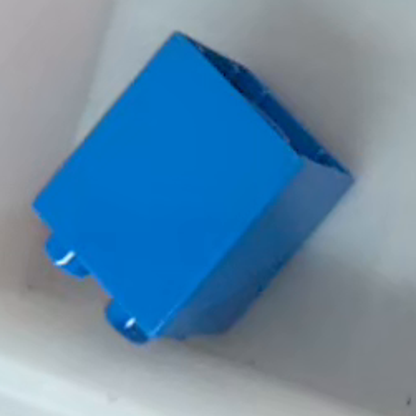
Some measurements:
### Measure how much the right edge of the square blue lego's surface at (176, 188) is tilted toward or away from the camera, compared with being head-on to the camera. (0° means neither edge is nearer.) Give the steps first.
Normal (right, down, forward): x=-0.41, y=-0.08, z=-0.91
Result: toward by 26°

